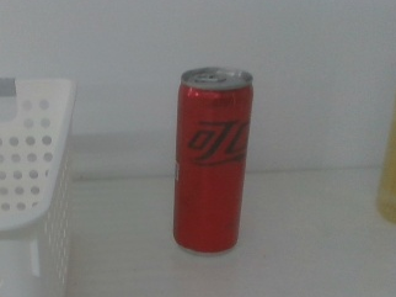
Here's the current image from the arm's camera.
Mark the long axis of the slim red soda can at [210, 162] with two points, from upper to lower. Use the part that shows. [217, 67] and [203, 253]
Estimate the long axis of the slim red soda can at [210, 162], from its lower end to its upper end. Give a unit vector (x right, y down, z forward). x=0.04, y=-0.90, z=-0.43
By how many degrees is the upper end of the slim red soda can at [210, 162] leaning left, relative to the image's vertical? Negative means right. -4
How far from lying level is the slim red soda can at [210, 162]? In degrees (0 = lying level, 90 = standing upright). 85°
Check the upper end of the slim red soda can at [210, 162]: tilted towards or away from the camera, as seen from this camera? towards the camera
